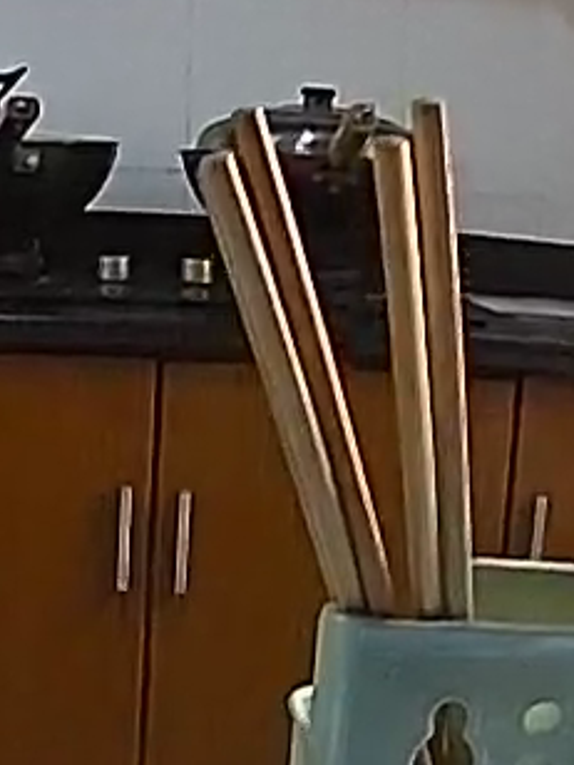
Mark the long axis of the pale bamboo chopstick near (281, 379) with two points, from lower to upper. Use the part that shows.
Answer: (349, 604) and (208, 156)
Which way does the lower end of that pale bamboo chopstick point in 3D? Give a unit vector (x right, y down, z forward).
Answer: x=0.27, y=0.87, z=0.41
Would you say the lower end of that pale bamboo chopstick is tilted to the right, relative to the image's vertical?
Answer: yes
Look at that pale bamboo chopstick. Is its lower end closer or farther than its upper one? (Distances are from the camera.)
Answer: farther
